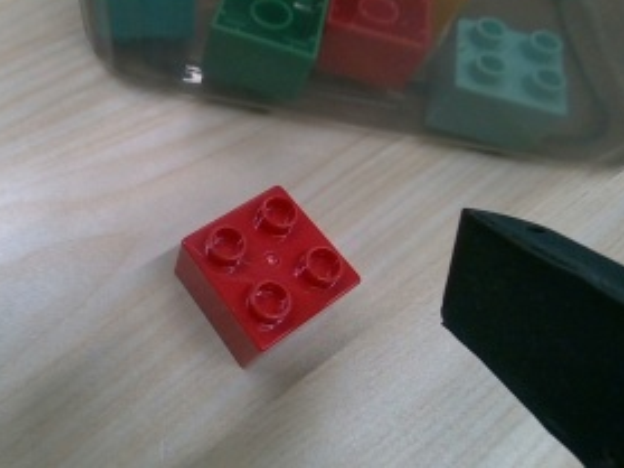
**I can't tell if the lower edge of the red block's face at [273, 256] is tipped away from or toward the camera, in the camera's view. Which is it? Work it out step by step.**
Normal (right, down, forward): x=0.27, y=-0.43, z=-0.86
Result: Toward.

